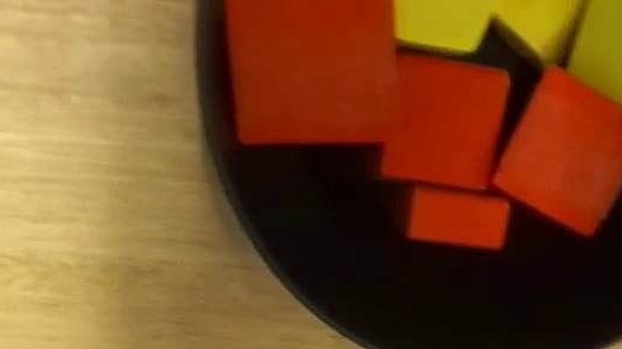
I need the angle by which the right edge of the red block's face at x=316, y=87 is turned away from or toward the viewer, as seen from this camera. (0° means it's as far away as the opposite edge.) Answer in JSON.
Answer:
{"direction": "away", "degrees": 4}
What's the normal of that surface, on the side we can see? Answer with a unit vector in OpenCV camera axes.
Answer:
[0.07, 0.14, -0.99]
